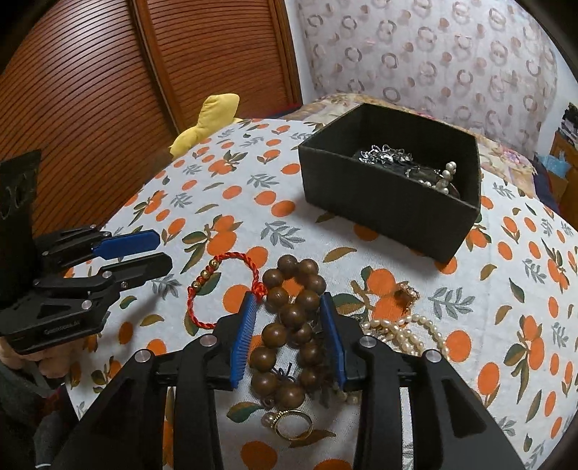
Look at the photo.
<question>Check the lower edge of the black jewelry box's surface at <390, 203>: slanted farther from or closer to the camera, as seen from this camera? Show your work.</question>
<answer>Normal (right, down, forward): [-0.60, 0.68, -0.42]
Result: farther from the camera</answer>
